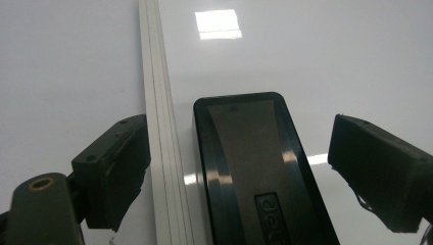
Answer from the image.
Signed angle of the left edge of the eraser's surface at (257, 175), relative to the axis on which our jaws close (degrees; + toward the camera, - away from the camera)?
4

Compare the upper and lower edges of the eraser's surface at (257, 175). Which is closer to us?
Lower.

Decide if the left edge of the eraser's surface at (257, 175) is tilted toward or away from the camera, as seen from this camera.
Toward.

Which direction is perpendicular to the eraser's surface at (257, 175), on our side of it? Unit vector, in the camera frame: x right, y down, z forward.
(0.07, -0.51, -0.86)

